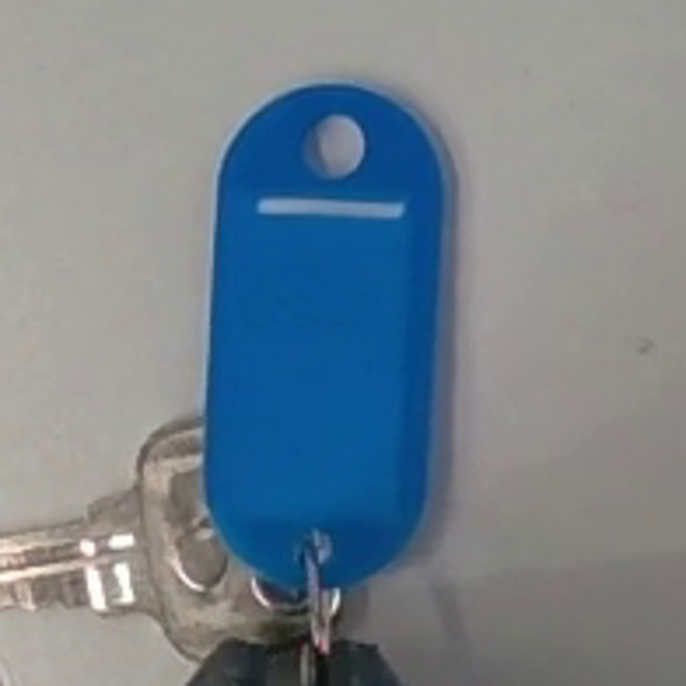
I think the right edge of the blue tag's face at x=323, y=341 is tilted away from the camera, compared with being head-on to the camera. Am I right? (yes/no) No
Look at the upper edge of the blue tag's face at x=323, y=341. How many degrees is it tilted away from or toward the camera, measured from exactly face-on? 3° away from the camera
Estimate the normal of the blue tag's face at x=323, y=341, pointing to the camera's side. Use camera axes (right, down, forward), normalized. x=-0.14, y=-0.05, z=-0.99
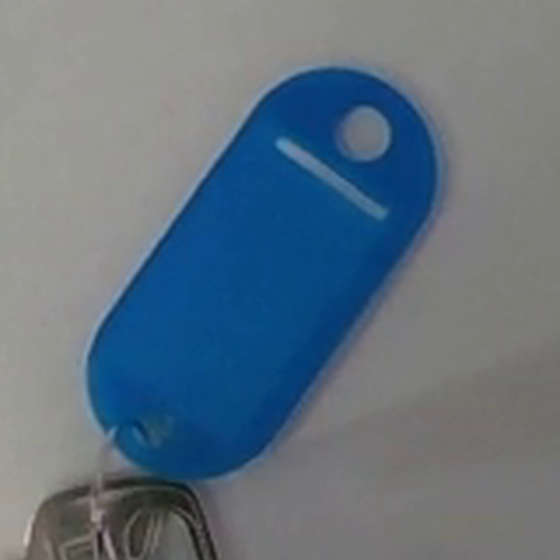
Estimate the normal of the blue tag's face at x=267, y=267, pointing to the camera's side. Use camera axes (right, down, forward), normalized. x=0.11, y=-0.07, z=-0.99
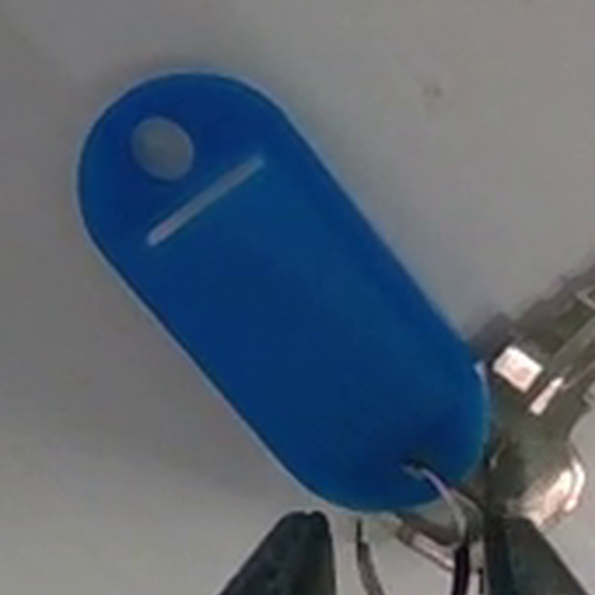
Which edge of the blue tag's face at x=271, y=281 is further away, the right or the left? The left edge
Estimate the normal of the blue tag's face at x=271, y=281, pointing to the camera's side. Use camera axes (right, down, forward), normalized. x=-0.14, y=0.31, z=-0.94
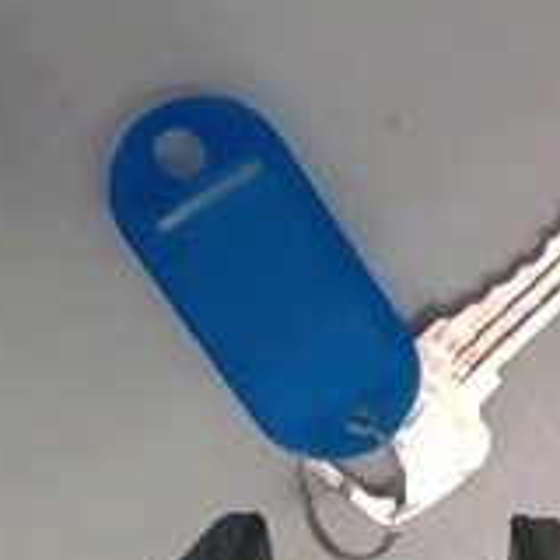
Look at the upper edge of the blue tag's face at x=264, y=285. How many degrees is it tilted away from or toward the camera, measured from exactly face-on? 16° toward the camera
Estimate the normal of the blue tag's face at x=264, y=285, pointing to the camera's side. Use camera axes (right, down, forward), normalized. x=0.00, y=0.27, z=-0.96
